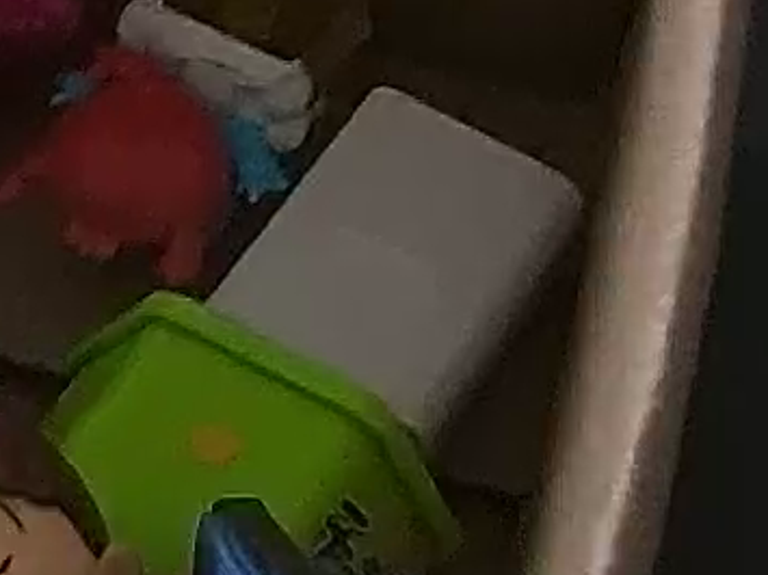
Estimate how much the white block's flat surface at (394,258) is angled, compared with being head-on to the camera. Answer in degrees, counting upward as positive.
30
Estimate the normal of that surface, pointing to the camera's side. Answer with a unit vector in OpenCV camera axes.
(0.05, -0.48, -0.87)
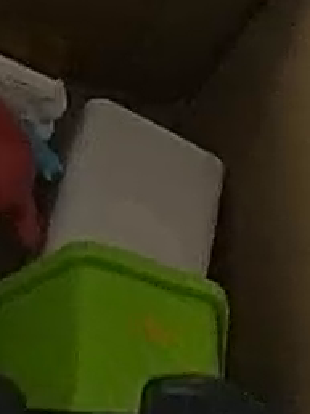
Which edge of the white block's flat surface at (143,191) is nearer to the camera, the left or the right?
the left edge
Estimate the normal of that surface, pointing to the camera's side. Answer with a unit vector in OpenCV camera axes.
(0.47, -0.48, -0.74)
